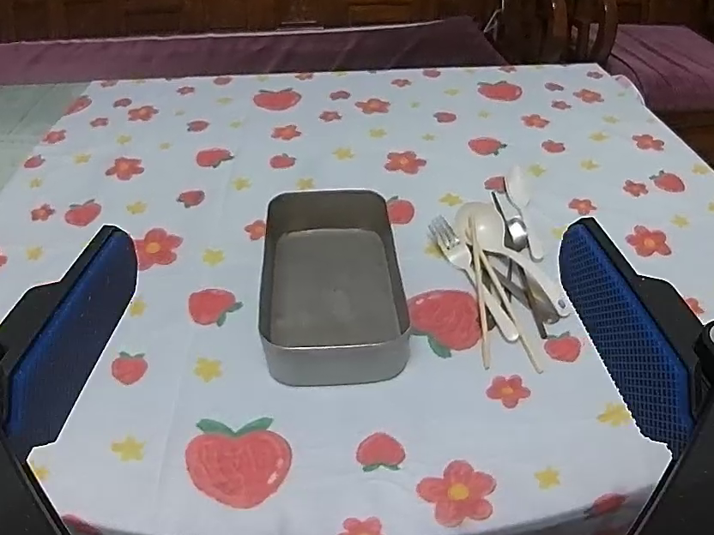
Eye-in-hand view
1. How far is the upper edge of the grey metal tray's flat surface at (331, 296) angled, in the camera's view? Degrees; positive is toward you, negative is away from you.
-42
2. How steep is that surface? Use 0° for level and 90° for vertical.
1 degree
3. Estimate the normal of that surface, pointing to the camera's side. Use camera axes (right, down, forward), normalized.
(0.00, -0.71, -0.71)
